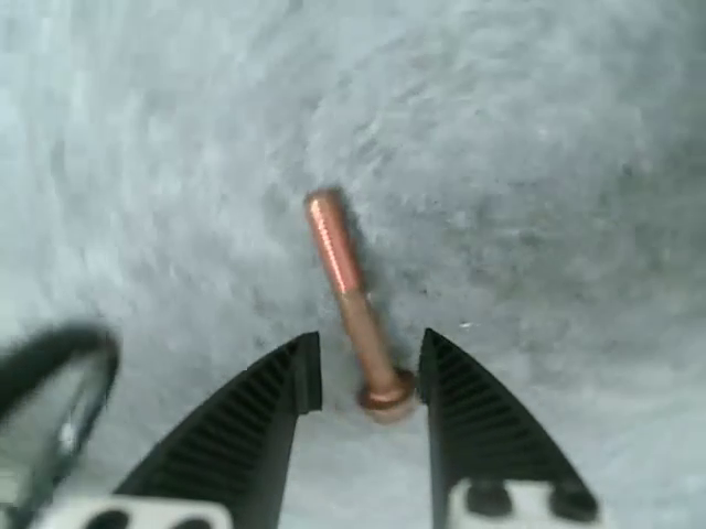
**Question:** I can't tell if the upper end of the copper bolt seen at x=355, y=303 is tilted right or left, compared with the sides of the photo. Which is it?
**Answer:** Left

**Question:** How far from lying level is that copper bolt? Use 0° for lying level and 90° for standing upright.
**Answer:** 0 deg

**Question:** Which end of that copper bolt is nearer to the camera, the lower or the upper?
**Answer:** Upper

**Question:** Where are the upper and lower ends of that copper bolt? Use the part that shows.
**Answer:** x=315, y=191 and x=396, y=420

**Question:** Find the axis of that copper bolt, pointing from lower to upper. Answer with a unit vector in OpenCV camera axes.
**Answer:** (-0.29, -0.85, -0.43)

